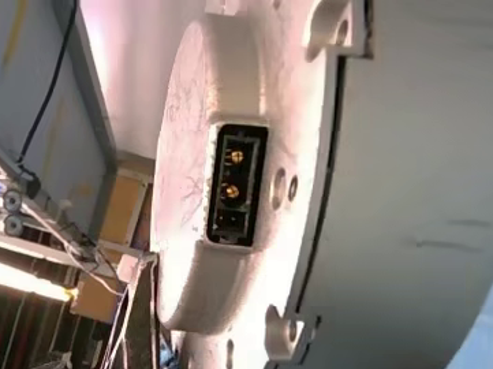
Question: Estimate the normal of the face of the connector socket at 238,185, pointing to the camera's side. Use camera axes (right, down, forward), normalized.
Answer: x=0.14, y=-0.06, z=-0.99

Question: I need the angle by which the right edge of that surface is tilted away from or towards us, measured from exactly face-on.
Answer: Away by 7 deg

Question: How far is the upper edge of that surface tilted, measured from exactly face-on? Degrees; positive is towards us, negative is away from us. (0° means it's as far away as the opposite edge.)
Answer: -4

